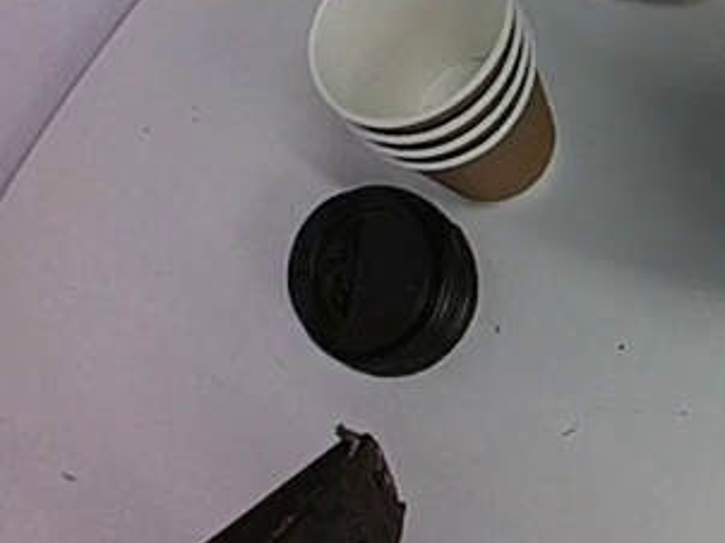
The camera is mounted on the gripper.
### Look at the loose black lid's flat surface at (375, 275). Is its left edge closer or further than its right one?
further

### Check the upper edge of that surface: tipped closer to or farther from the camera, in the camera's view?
farther

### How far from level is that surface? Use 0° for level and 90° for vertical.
3°

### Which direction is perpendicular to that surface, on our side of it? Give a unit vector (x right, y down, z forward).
[-0.49, -0.19, -0.85]

